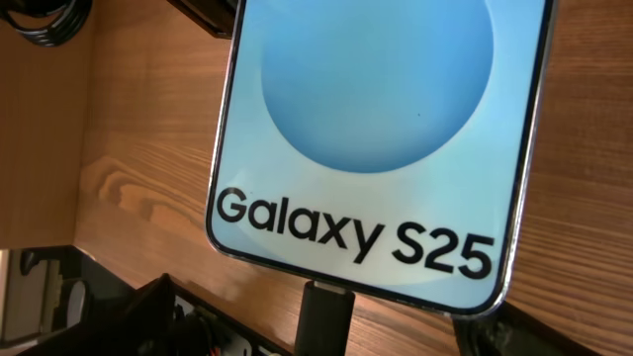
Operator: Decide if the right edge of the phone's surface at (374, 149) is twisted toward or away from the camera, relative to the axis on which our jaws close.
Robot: Toward.
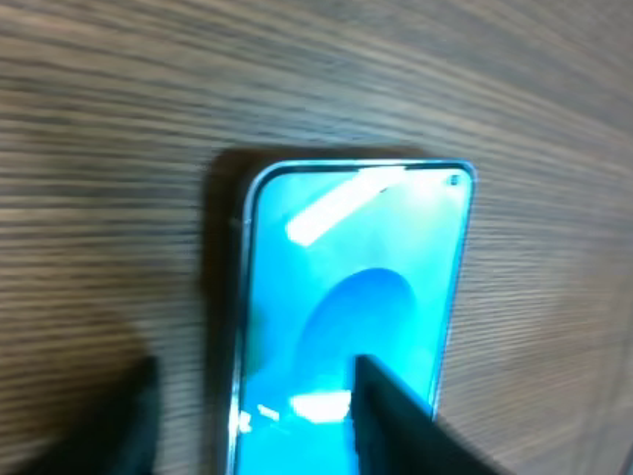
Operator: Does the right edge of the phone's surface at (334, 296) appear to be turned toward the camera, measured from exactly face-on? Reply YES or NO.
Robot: NO
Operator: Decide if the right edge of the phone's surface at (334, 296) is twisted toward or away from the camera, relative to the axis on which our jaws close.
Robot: Away.
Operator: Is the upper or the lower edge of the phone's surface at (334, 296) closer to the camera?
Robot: Upper.
